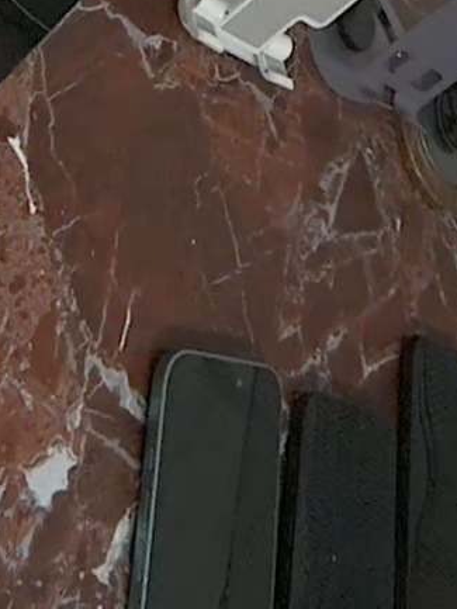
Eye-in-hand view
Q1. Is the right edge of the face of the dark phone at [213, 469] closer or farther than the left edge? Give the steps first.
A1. Normal (right, down, forward): (0.75, 0.02, -0.66)
Result: farther

